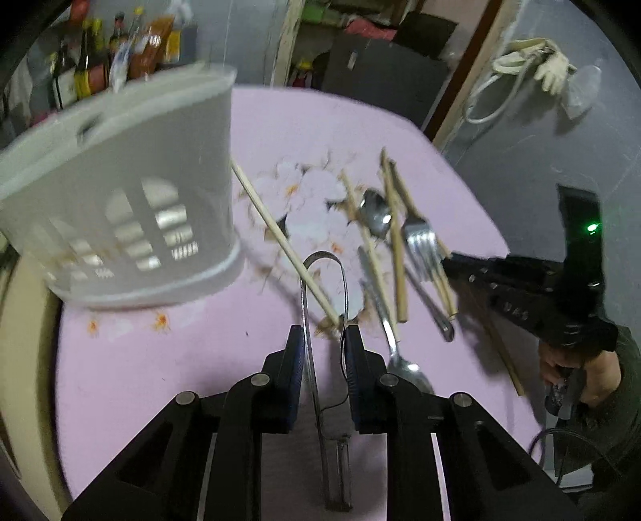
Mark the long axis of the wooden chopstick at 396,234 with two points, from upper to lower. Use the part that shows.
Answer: 382,147 and 402,322
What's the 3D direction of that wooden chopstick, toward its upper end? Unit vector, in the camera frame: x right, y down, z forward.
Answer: x=0.10, y=-0.83, z=0.55
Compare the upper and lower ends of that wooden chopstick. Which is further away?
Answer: Upper
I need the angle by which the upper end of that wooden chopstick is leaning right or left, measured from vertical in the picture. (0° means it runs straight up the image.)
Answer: 7 degrees left
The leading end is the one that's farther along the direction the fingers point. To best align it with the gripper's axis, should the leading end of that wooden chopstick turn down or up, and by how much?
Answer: Turn it 44 degrees down
